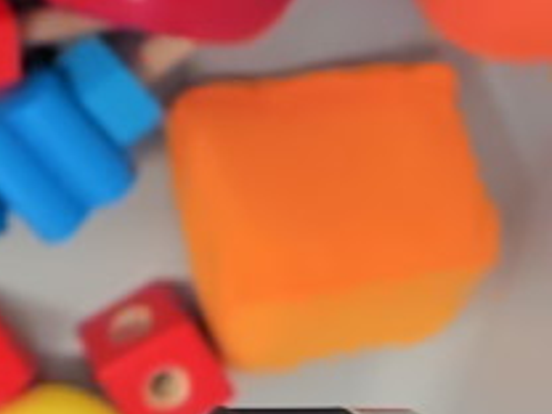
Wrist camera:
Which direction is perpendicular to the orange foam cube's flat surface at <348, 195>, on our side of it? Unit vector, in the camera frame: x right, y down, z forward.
x=0.34, y=-0.28, z=-0.90
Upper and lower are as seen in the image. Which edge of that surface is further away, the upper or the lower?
The upper edge.
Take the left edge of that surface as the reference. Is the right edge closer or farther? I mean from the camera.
Farther.
